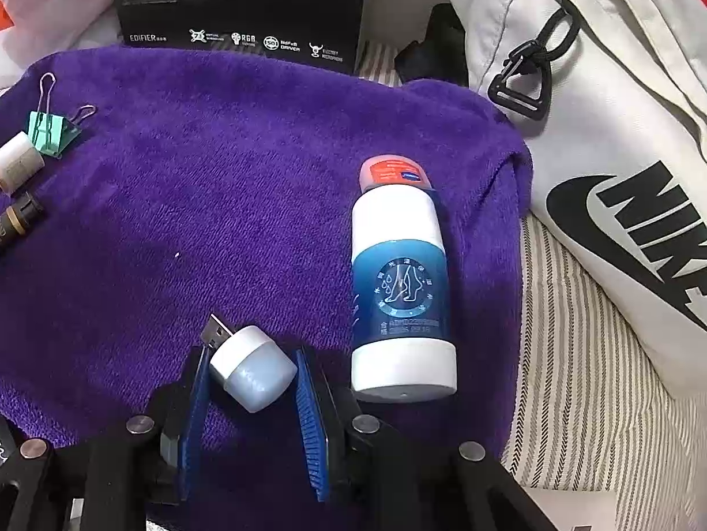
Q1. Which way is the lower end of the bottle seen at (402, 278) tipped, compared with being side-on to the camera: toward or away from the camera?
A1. toward

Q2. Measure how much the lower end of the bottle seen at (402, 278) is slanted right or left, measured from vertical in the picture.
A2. right by 1 deg

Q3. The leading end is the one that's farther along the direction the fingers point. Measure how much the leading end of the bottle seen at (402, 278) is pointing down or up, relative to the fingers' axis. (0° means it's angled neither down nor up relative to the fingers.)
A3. up by 45 deg

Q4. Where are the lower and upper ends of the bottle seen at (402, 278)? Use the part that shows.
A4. (398, 402) and (394, 154)

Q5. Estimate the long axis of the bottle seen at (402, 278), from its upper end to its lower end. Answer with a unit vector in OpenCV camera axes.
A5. x=-0.05, y=0.84, z=-0.54

